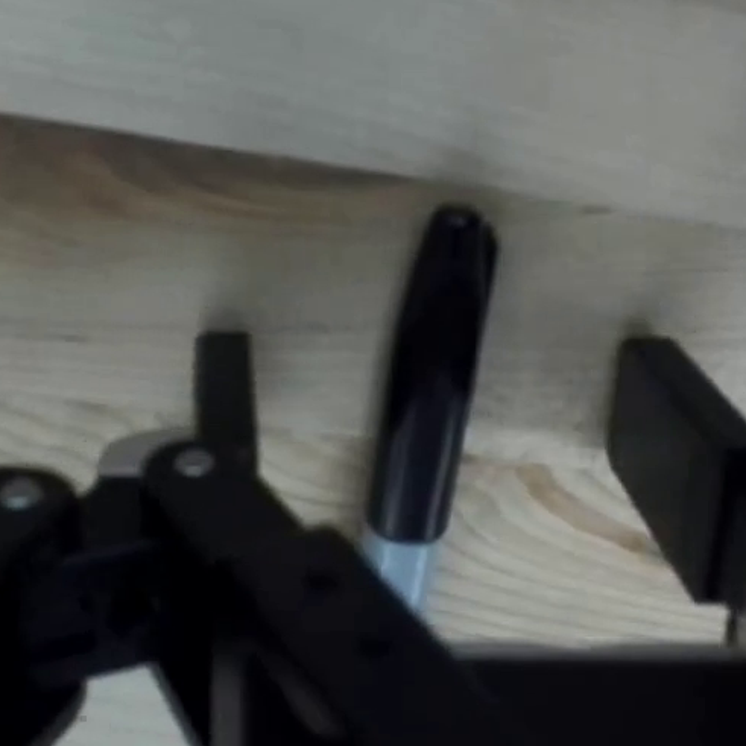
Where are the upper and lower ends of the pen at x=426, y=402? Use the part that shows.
x=465, y=206 and x=386, y=602
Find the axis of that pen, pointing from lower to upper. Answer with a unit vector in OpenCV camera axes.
x=0.17, y=-0.92, z=-0.35
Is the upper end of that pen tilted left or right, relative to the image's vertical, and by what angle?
11 degrees right
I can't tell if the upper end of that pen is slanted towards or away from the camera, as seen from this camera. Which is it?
towards the camera
